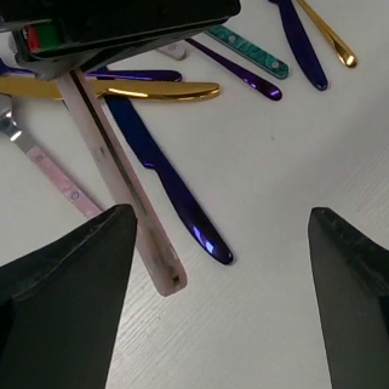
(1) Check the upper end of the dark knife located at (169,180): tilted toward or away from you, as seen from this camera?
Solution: Away.
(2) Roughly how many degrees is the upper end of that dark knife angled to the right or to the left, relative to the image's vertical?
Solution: 34° left.
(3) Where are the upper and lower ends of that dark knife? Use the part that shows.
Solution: (110,94) and (227,265)
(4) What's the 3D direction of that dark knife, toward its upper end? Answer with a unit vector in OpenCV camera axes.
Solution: x=-0.53, y=-0.76, z=0.37
